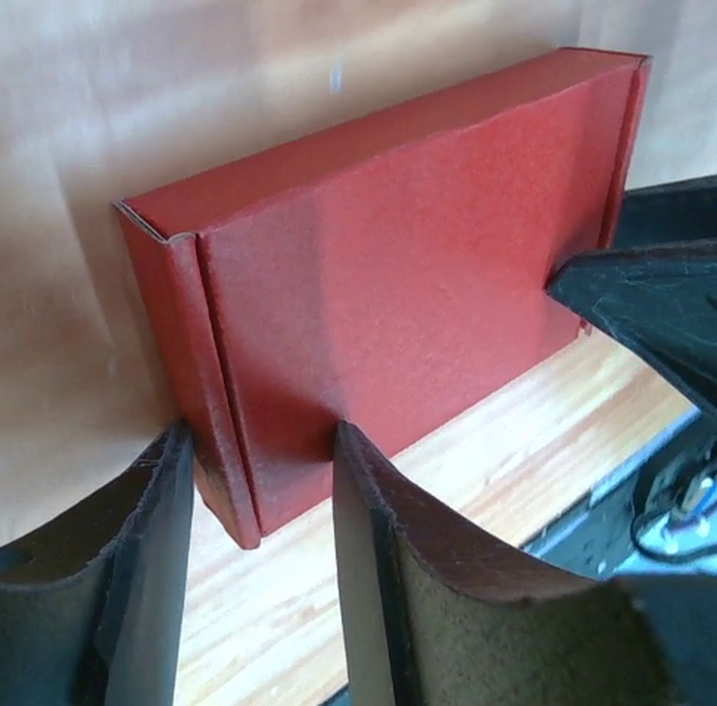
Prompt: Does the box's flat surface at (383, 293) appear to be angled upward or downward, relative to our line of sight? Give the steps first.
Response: Normal (right, down, forward): x=0.63, y=0.42, z=-0.65
Result: downward

